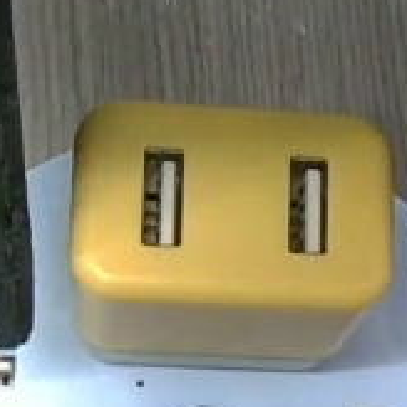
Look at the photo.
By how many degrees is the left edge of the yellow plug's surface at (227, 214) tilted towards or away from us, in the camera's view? towards us by 6 degrees
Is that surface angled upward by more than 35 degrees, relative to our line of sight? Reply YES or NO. NO
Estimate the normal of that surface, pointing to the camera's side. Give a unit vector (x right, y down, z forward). [0.07, -0.31, -0.95]
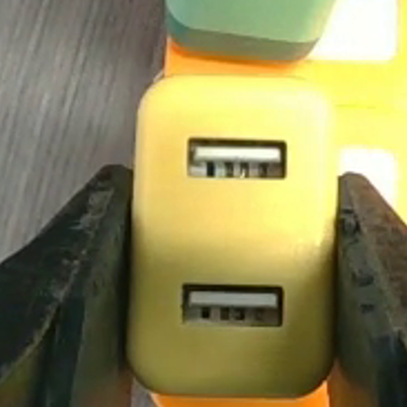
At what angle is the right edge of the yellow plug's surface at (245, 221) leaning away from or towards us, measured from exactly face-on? away from us by 2 degrees
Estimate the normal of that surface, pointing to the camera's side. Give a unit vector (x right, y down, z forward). [-0.01, -0.06, -1.00]
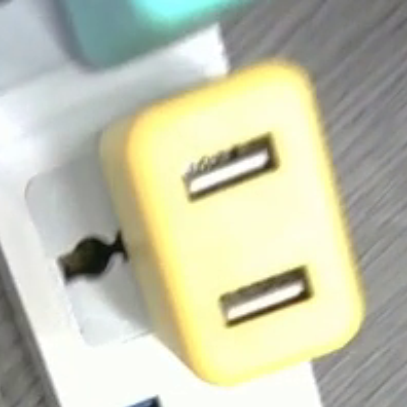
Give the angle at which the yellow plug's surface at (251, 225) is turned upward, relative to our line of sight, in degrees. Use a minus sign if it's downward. -3
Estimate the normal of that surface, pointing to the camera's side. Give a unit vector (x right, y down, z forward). [0.20, 0.02, -0.98]
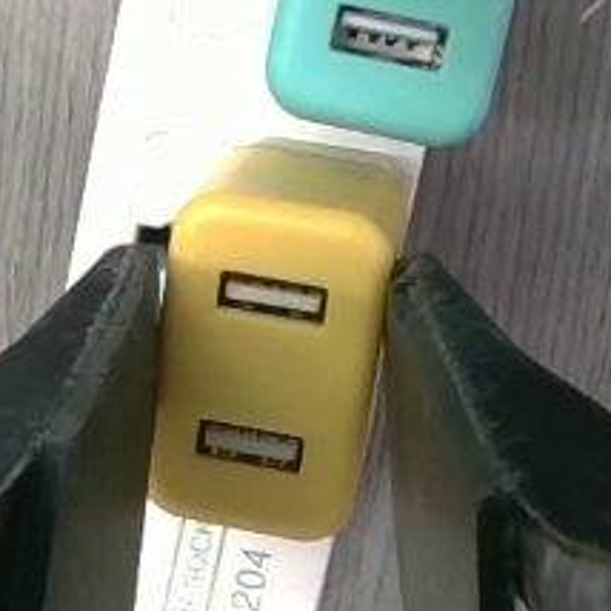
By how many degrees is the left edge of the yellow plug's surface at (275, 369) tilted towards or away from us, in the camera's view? away from us by 5 degrees
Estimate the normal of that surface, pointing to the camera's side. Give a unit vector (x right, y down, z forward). [-0.06, 0.24, -0.97]
